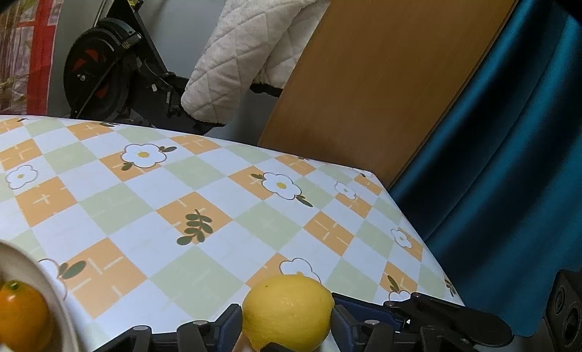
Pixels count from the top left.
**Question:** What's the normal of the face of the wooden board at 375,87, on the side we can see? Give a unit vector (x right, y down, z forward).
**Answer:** (-0.16, 0.44, -0.88)

